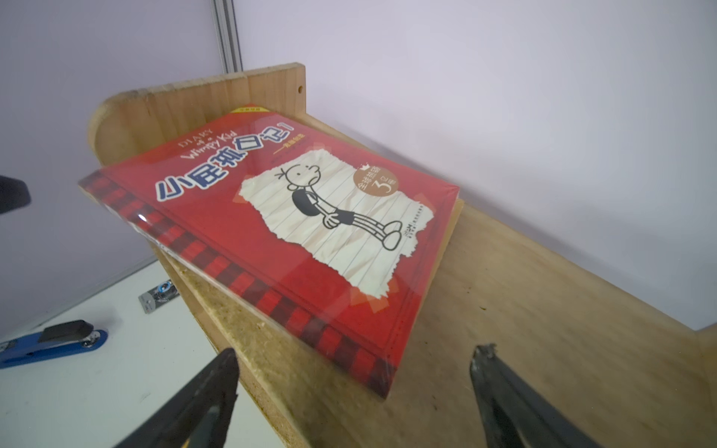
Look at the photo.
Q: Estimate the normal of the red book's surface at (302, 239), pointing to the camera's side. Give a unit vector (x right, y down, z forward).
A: x=0.14, y=-0.69, z=-0.71
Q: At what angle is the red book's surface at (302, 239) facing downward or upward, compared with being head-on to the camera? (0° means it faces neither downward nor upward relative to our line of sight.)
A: 41° upward.
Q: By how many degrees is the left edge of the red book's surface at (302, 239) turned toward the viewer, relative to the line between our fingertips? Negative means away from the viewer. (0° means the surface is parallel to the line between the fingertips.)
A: 7
